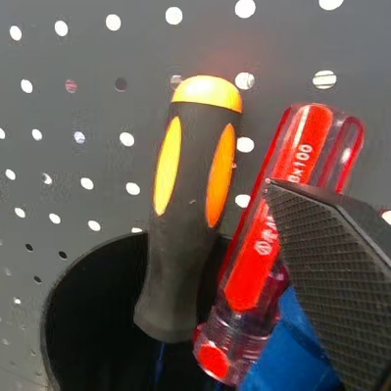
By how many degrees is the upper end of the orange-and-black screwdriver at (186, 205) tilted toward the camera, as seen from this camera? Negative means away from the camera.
10
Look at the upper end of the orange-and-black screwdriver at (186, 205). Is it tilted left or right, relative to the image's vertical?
right
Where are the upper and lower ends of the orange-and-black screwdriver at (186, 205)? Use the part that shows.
(212, 76) and (159, 340)
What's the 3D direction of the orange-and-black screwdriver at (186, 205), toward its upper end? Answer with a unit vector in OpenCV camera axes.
x=0.20, y=-0.97, z=-0.13
